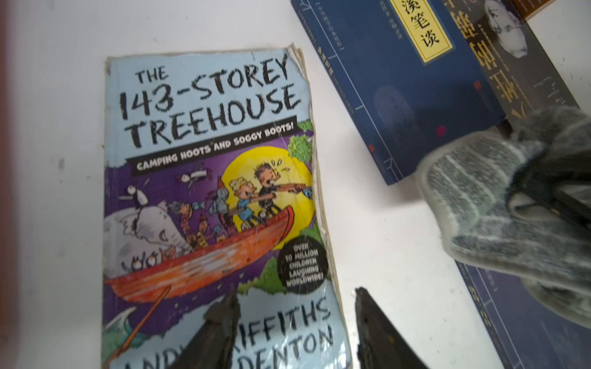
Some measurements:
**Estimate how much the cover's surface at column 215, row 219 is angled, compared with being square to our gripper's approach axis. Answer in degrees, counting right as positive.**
11

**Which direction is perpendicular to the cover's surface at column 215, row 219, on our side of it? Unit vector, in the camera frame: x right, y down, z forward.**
x=0.15, y=-0.17, z=-0.97

